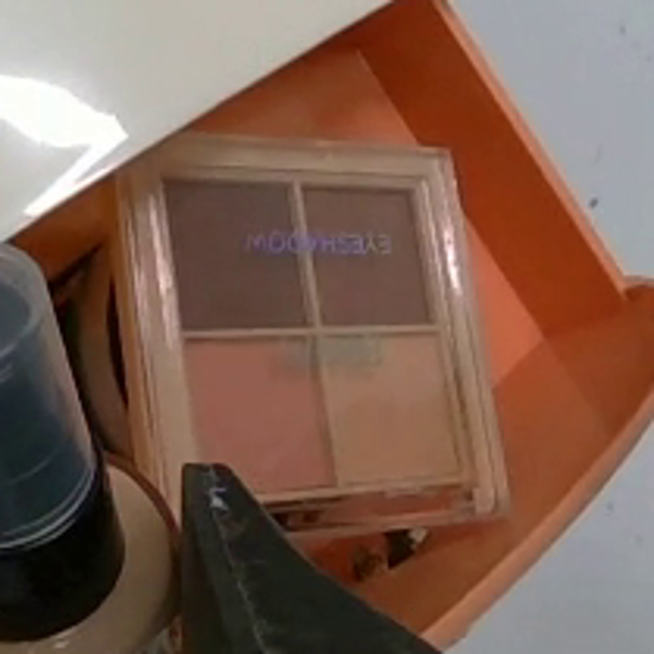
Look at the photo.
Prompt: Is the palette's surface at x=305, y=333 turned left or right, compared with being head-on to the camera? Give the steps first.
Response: Normal (right, down, forward): x=0.55, y=-0.22, z=-0.81
Result: right

